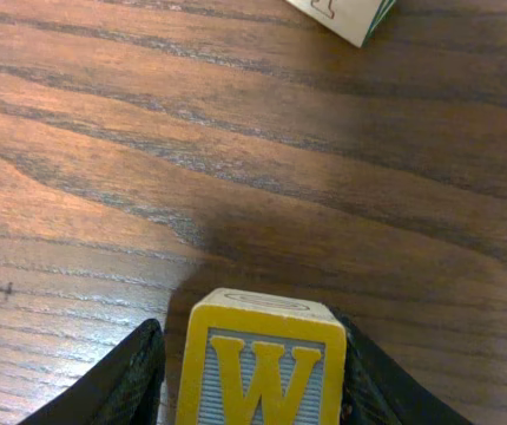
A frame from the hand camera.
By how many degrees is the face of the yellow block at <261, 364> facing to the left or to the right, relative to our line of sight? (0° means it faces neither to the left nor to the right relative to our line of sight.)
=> to the right by 3°
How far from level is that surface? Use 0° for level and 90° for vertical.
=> 4°
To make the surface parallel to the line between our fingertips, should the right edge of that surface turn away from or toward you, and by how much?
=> 0°
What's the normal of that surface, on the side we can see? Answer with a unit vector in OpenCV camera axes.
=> x=0.03, y=-0.08, z=-1.00
